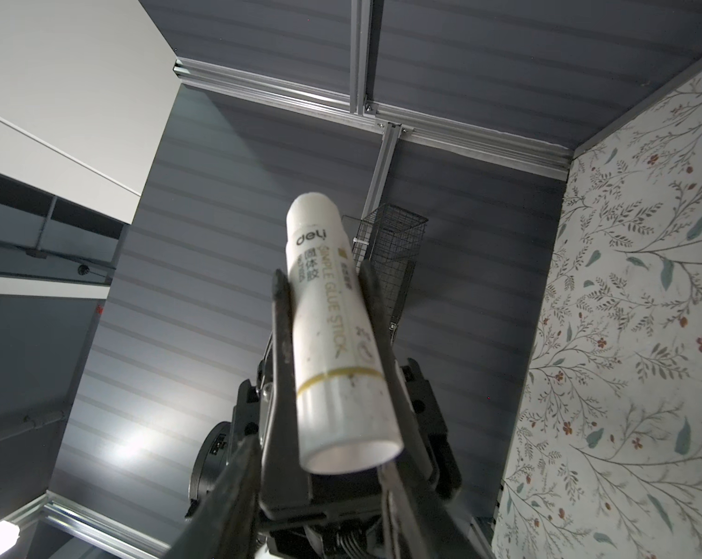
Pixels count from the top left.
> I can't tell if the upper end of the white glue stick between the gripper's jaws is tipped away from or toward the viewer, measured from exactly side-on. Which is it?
Away
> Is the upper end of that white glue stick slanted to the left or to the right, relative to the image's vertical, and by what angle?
Left by 9 deg
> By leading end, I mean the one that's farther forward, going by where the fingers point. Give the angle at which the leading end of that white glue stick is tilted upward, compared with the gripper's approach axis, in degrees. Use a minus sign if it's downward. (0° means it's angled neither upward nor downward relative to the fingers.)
23
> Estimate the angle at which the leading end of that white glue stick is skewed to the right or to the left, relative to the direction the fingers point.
Left by 7 deg
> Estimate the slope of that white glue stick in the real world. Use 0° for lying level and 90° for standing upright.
24 deg
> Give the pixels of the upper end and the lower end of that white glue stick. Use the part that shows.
(309, 193) and (351, 472)
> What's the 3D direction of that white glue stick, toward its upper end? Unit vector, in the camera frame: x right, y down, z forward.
(-0.18, -0.77, 0.61)
